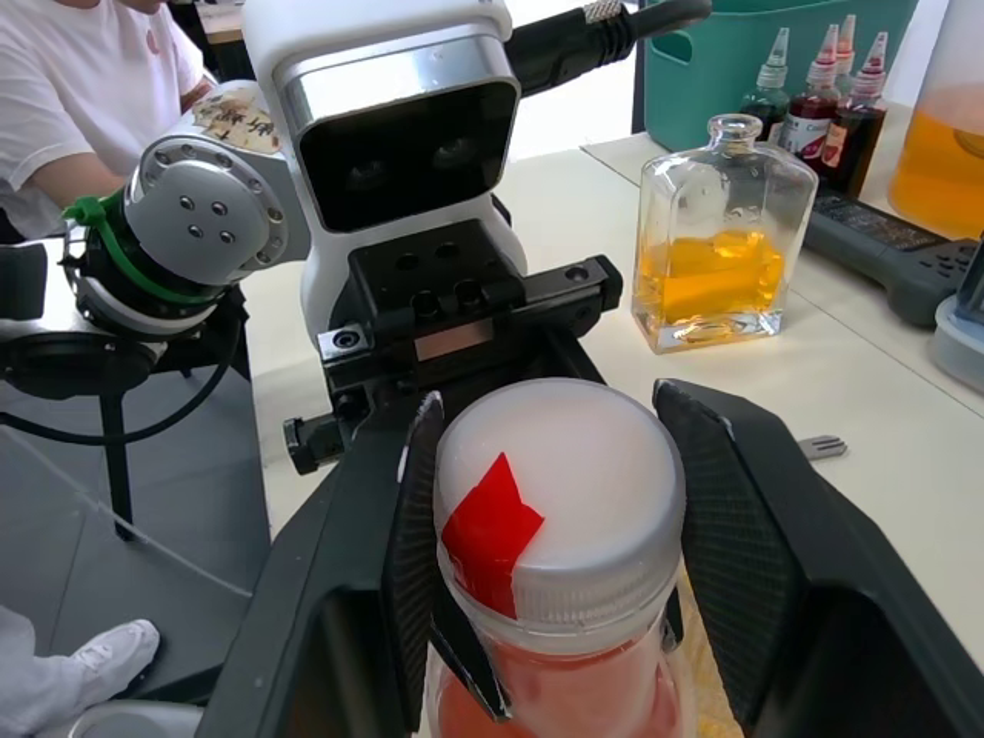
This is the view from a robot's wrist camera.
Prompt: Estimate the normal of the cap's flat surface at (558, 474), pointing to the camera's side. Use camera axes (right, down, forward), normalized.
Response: x=-0.04, y=-0.75, z=-0.66

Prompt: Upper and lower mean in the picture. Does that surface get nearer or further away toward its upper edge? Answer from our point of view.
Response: Further away.

